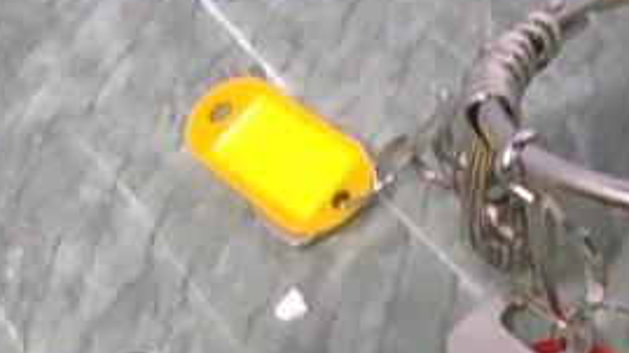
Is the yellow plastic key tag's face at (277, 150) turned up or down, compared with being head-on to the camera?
Up
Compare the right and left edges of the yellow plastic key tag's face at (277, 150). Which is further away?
The left edge
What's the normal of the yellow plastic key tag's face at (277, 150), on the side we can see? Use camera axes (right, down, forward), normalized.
(-0.34, -0.53, -0.78)
